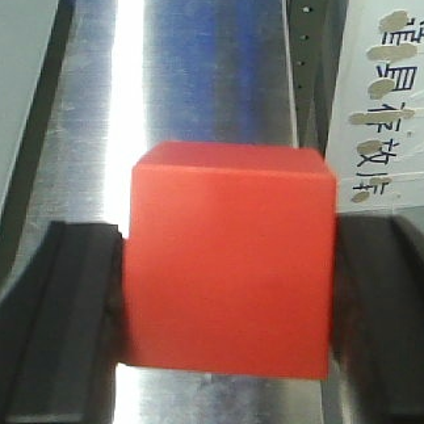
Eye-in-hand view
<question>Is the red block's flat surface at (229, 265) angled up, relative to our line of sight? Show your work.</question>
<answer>Normal (right, down, forward): (-0.07, 0.24, -0.97)
Result: no</answer>
